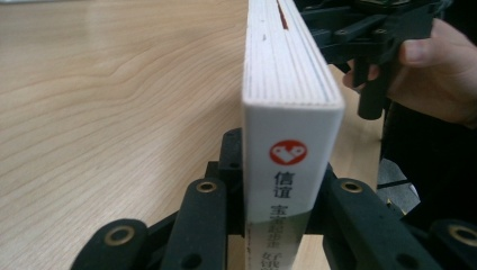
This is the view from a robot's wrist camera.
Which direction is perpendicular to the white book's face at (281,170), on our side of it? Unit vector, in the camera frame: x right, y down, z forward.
(-0.05, 0.63, -0.77)
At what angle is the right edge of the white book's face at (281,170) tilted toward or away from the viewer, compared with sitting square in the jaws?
toward by 3 deg
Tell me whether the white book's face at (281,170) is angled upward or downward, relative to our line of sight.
down
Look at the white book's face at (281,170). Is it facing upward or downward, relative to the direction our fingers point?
down
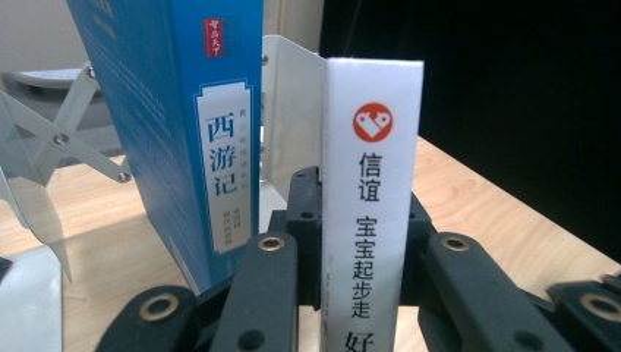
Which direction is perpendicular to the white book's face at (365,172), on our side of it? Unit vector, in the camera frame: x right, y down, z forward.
(-0.05, 0.32, -0.95)
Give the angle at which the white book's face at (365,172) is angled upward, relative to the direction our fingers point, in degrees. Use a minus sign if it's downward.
-1
